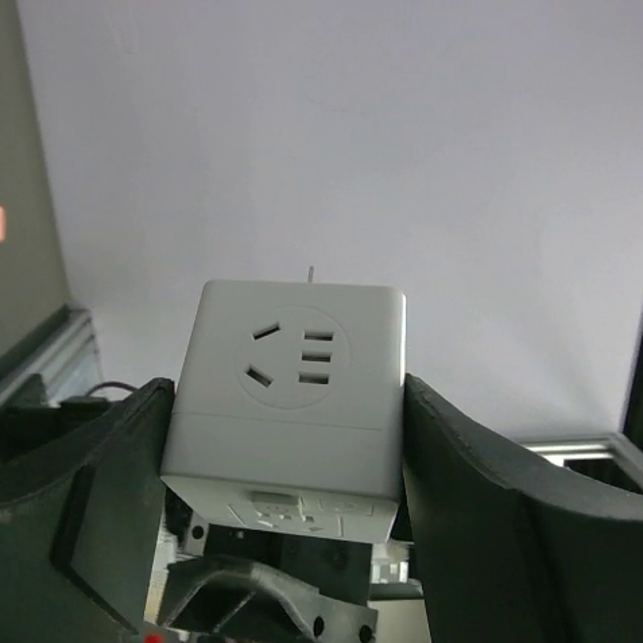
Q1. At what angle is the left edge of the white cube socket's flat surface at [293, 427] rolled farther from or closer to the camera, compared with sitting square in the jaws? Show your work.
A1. Normal (right, down, forward): [-0.05, -0.56, -0.83]
Line between the fingertips: [1.00, 0.00, 0.06]
Result: 6 deg farther.

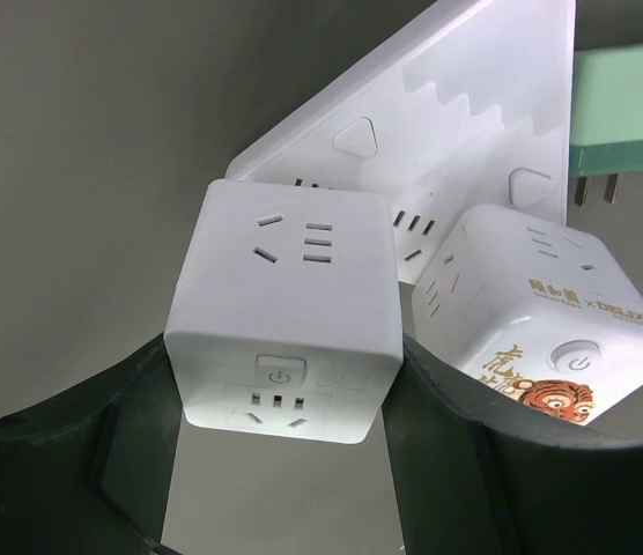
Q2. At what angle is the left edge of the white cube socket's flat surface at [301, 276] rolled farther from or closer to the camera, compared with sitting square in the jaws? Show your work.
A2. Normal (right, down, forward): [0.10, -0.66, -0.74]
Line between the fingertips: [1.00, 0.00, 0.07]
Result: 3 deg closer.

